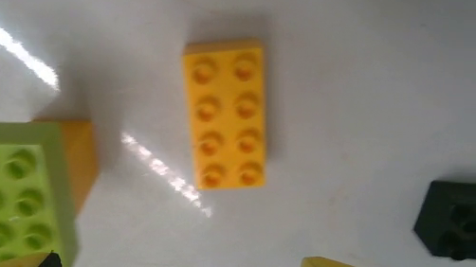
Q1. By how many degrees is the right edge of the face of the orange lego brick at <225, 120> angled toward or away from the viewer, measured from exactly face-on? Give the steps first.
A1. Normal (right, down, forward): x=0.07, y=0.39, z=-0.92
Result: 2° away.

